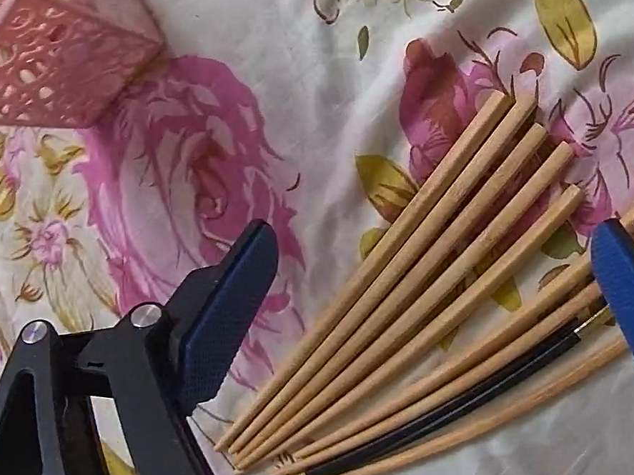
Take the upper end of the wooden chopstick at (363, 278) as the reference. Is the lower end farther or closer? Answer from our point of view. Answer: Farther
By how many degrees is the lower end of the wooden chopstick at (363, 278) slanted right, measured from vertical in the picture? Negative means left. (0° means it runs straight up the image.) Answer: -39
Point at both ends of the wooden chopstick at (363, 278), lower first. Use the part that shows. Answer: (218, 450) and (505, 95)
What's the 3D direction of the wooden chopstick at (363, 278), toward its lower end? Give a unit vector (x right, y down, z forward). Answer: x=-0.57, y=0.75, z=0.33
